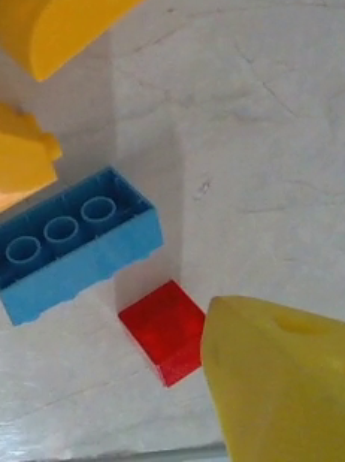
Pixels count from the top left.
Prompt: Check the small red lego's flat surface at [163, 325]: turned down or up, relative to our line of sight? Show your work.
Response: Normal (right, down, forward): (-0.20, -0.63, -0.75)
Result: Up

